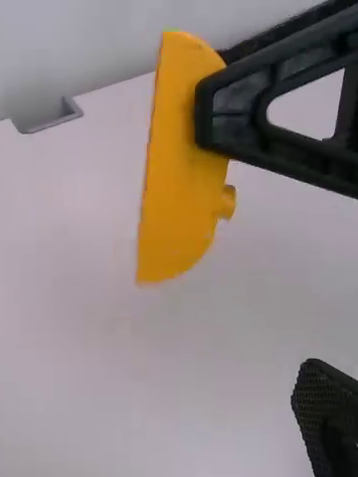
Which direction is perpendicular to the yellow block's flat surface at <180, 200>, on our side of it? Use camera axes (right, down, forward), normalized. [0.18, 0.29, -0.94]
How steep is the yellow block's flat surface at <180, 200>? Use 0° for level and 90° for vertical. 52°.
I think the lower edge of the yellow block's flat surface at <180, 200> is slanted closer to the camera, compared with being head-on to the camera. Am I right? No.
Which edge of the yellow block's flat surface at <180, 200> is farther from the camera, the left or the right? Right.
